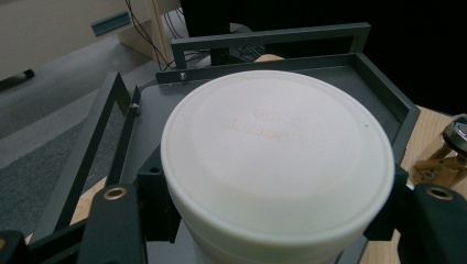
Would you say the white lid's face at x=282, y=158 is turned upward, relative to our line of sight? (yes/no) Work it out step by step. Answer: Normal (right, down, forward): [0.01, -0.64, -0.77]
Result: Yes.
